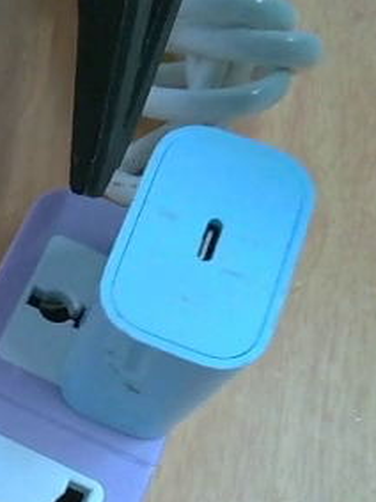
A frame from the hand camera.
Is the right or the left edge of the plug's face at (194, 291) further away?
the right edge

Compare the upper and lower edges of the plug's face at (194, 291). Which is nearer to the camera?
the lower edge

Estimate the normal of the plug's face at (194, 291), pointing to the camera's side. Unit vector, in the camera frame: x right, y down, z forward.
[0.31, -0.50, -0.81]

